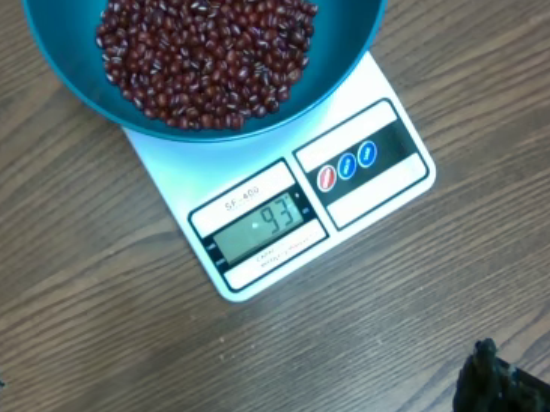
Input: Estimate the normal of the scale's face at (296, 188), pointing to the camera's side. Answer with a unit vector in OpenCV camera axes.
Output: (0.13, 0.02, -0.99)
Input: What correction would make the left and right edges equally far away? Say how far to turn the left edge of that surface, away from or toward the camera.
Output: Turn it away from the camera by 10°
